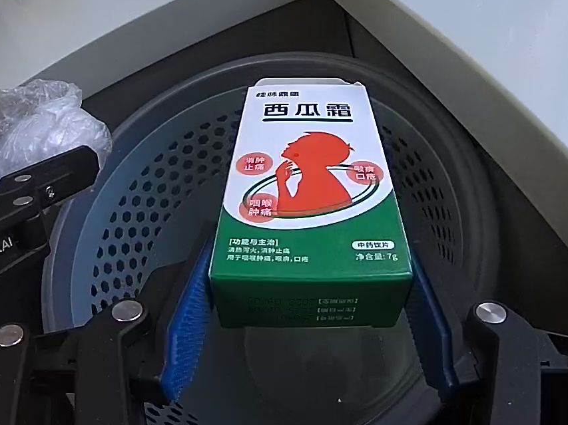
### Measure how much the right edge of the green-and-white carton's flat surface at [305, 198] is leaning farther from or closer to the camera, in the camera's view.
closer by 1°

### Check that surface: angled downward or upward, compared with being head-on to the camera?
up

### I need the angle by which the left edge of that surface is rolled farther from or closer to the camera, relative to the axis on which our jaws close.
farther by 1°

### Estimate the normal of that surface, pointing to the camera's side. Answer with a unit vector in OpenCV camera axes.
[-0.05, -0.65, -0.76]

